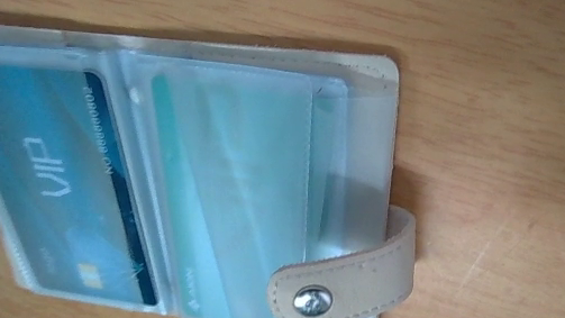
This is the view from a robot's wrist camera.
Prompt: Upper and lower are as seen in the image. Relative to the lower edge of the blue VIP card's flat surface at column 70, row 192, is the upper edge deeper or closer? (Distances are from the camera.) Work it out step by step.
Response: Normal (right, down, forward): x=-0.35, y=0.32, z=-0.88
Result: closer

